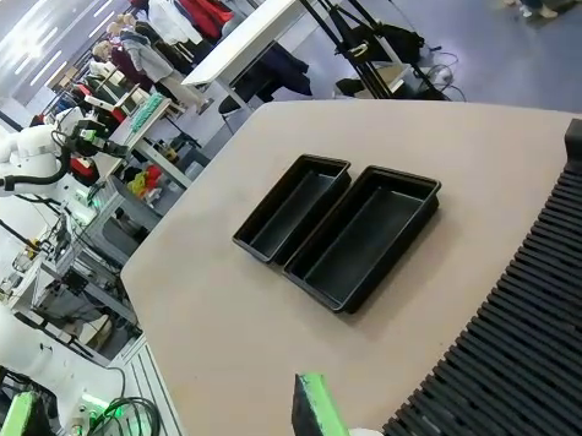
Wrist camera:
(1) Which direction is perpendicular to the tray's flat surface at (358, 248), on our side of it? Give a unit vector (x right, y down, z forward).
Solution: (-0.60, -0.63, -0.49)
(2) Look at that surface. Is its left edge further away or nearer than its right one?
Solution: Further away
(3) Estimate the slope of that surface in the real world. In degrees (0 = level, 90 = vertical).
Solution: 1 degree
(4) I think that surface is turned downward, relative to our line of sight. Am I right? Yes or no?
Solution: No
